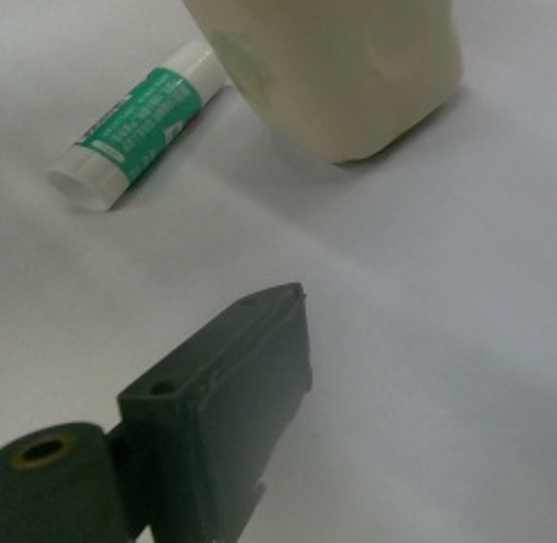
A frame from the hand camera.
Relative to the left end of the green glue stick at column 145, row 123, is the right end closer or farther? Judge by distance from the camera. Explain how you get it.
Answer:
Ends: right column 215, row 54; left column 69, row 196
Axis, left to right (right, down, forward): [0.46, -0.79, 0.40]
Result: farther
